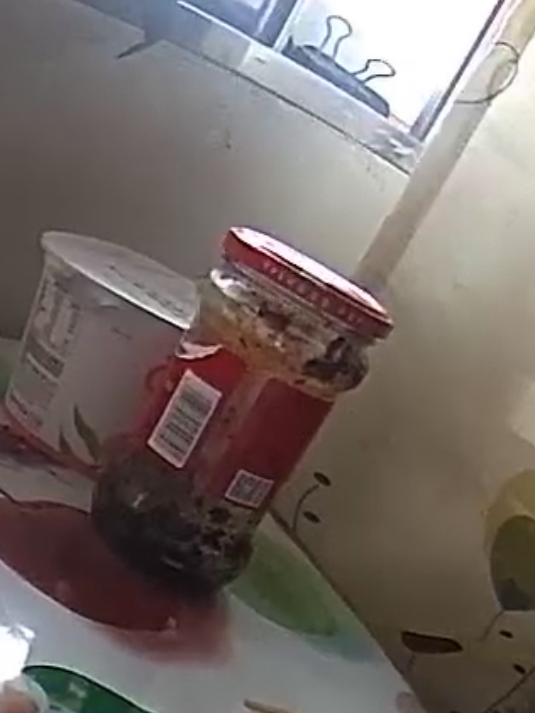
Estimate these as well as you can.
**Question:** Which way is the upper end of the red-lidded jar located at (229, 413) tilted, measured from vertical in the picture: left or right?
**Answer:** Right.

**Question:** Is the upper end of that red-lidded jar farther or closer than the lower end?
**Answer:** Closer.

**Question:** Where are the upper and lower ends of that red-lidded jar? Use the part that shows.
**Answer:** (320, 262) and (136, 566)

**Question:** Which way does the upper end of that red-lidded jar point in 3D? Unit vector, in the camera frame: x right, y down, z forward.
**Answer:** (0.52, -0.84, -0.17)

